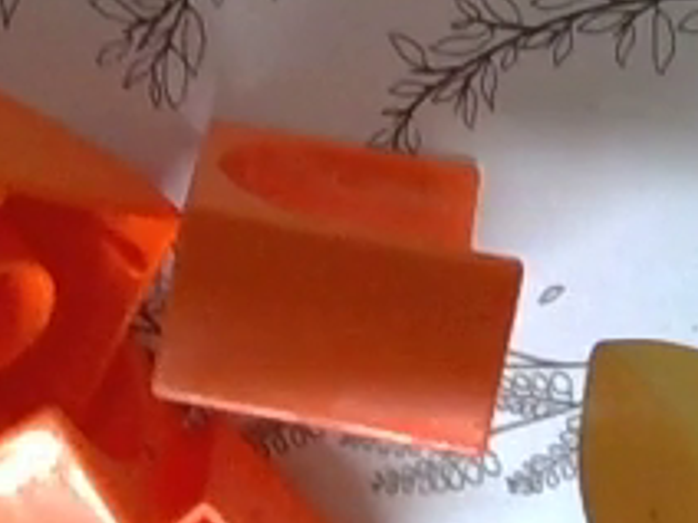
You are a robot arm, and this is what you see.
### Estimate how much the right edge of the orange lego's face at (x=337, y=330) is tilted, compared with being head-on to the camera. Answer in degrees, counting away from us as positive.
2

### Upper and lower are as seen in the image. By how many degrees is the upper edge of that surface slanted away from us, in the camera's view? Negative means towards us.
-18

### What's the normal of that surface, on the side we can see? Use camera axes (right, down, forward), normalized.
[0.05, 0.26, -0.96]

